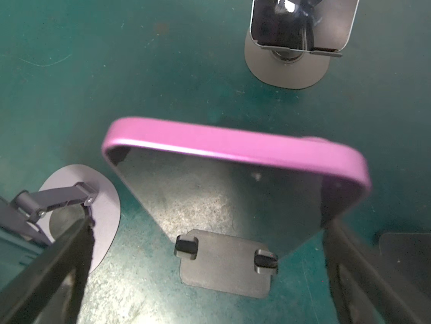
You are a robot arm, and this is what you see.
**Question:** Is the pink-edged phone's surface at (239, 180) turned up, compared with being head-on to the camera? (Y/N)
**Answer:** N

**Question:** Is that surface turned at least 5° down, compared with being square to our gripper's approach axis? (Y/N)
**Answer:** Y

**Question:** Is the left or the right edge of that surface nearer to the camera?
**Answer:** right

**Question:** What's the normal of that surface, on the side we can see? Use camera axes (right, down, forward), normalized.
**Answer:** [-0.14, 0.91, -0.39]

